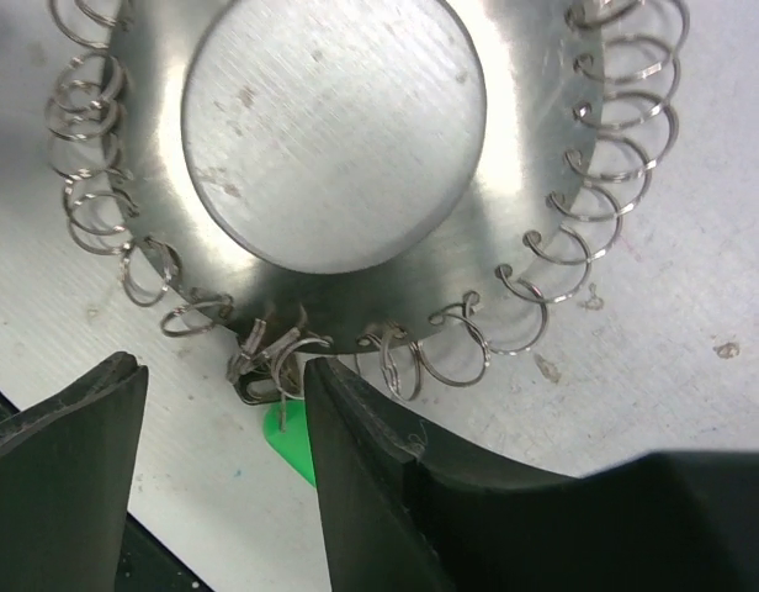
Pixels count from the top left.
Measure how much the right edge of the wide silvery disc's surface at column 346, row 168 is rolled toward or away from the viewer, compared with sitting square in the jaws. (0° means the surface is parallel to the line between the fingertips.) toward by 15 degrees
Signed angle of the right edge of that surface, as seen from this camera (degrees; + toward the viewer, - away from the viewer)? 3
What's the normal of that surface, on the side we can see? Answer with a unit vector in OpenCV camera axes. x=0.00, y=0.30, z=-0.95
